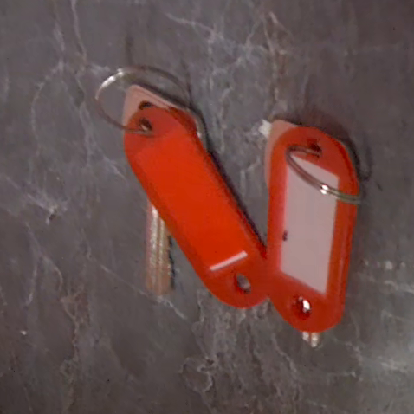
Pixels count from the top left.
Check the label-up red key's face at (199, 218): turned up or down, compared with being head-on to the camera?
down
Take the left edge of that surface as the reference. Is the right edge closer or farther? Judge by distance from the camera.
closer
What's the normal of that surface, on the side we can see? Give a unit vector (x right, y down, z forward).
[-0.66, 0.28, -0.70]
